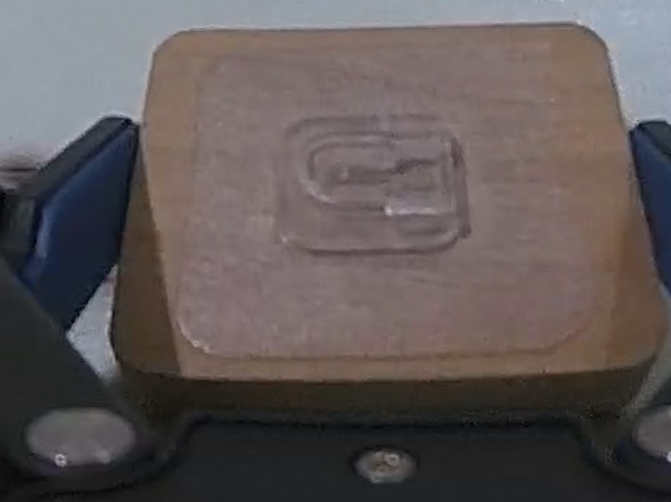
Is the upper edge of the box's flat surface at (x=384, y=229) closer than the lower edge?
No.
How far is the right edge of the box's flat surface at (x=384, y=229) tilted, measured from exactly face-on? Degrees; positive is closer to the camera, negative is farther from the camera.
3
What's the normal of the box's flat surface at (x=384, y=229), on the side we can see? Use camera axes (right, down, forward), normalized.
x=-0.09, y=-0.43, z=-0.90
